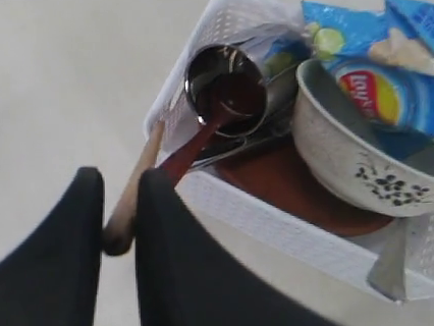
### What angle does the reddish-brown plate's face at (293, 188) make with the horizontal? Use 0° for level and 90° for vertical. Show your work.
Normal (right, down, forward): (0.14, -0.33, -0.93)
Up: (0.14, -0.36, -0.92)
Result: 2°

